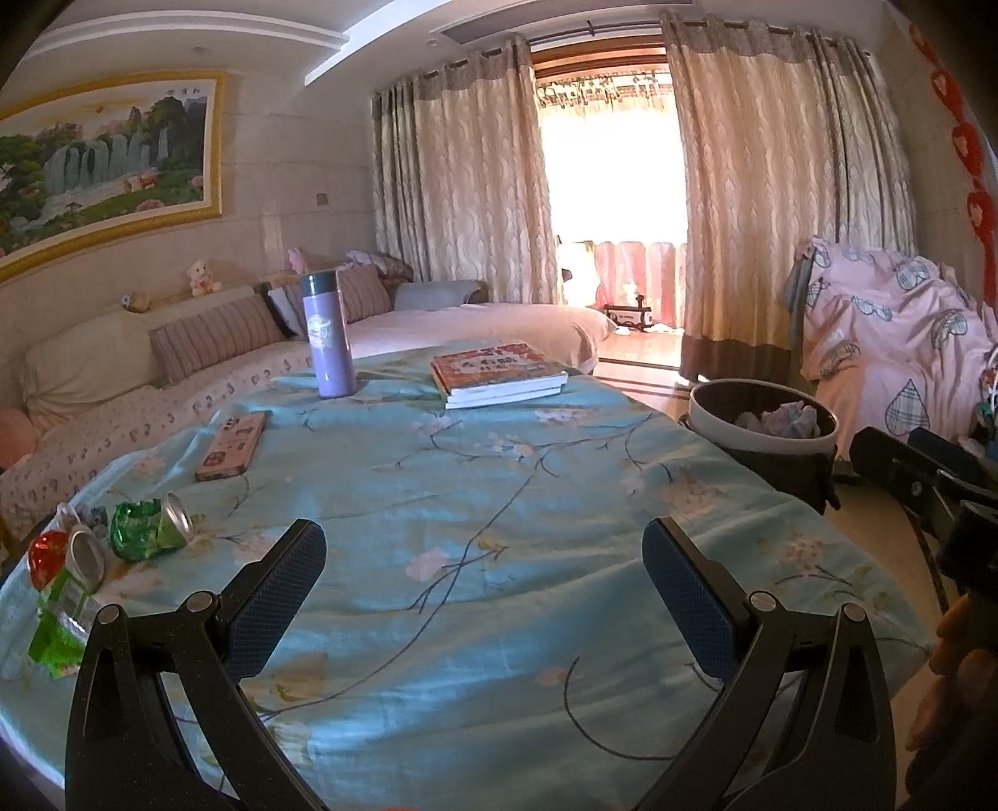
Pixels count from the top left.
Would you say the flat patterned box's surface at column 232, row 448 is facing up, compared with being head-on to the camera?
yes
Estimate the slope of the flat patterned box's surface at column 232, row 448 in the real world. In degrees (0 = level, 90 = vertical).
3 degrees
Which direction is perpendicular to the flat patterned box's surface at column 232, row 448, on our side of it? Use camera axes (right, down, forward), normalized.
(-0.04, -0.91, -0.42)
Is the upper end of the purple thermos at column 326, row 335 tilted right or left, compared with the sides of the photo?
left
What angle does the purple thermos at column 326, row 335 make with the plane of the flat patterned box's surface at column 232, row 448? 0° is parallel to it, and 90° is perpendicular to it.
84 degrees
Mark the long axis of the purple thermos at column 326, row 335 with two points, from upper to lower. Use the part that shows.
column 316, row 271 and column 339, row 398
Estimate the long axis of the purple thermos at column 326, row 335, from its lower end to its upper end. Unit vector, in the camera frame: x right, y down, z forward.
(-0.09, -0.94, -0.34)
